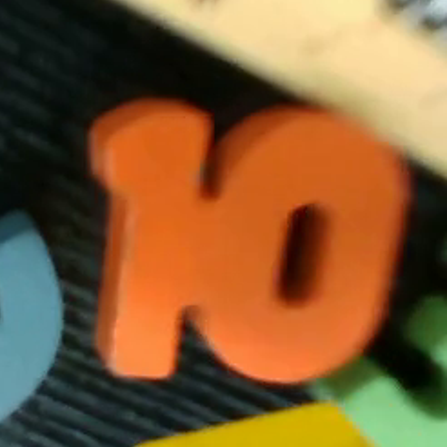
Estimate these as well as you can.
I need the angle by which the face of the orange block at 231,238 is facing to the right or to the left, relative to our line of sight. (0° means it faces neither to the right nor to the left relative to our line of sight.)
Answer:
21° right
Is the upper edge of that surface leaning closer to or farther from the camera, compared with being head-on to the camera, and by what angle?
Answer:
20° closer
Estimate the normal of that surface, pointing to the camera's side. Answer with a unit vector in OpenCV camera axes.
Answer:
(0.33, 0.31, -0.89)
